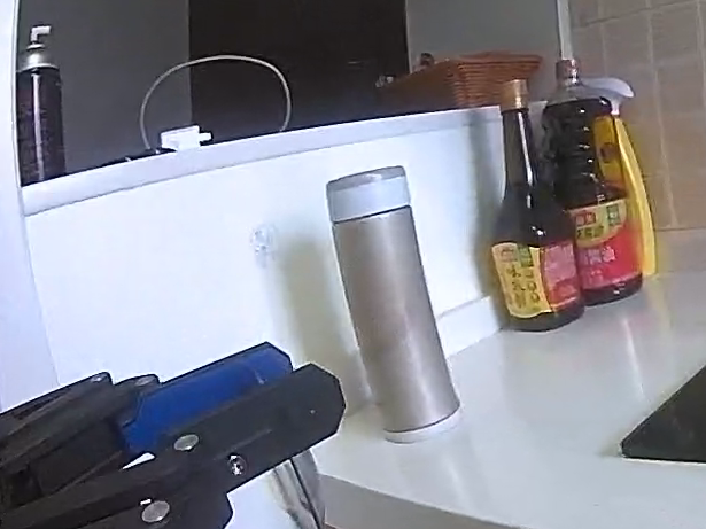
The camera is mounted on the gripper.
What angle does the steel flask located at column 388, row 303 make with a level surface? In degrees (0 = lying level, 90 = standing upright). 87 degrees
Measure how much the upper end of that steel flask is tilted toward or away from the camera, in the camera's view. toward by 10 degrees
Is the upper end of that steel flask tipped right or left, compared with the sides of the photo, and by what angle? left by 12 degrees
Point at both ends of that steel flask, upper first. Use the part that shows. column 366, row 171 and column 421, row 434
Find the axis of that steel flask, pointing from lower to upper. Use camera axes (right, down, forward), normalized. x=-0.19, y=-0.97, z=-0.11
